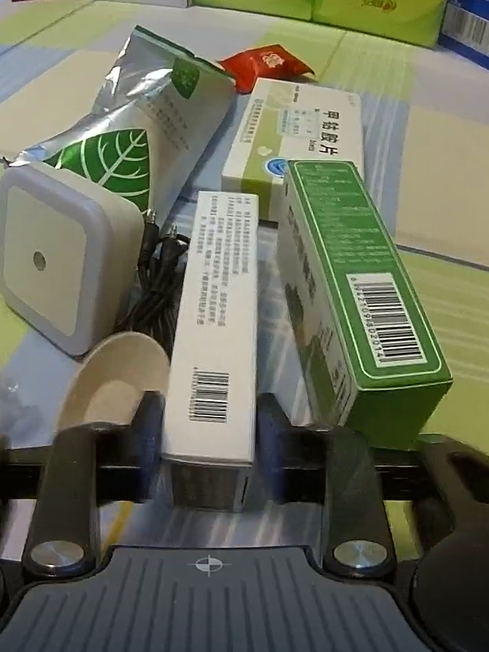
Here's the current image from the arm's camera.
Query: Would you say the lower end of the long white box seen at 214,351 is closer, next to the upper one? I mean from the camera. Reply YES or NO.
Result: YES
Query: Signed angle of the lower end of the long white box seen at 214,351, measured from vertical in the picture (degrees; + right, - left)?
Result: -4
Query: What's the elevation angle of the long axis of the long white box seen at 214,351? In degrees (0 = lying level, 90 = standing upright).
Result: 9 degrees
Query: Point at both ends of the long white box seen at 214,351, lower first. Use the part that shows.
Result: 202,509 and 224,192
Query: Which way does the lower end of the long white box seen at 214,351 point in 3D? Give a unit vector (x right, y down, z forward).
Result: x=0.00, y=0.68, z=-0.73
